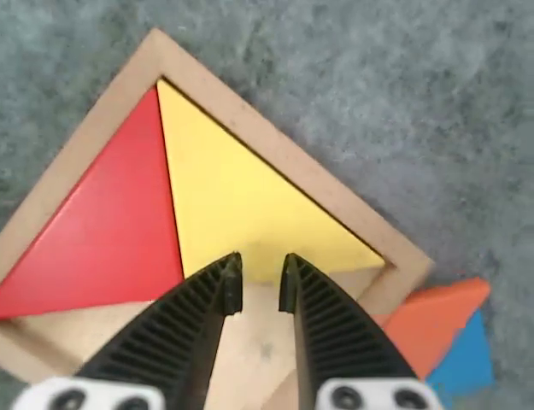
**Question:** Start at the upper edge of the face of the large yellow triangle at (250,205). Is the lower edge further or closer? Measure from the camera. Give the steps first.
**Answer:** Normal (right, down, forward): x=0.06, y=0.17, z=-0.98
Result: further

